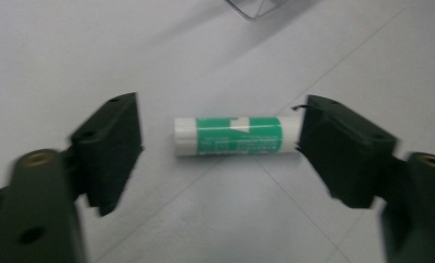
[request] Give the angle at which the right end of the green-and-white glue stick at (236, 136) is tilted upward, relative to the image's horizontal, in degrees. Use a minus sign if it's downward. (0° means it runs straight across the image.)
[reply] 2
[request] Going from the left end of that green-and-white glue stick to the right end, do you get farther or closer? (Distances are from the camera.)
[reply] farther
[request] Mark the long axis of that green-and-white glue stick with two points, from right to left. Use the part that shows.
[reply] (301, 134) and (174, 138)
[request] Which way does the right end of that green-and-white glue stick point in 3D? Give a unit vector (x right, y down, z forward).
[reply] [0.98, -0.03, 0.19]
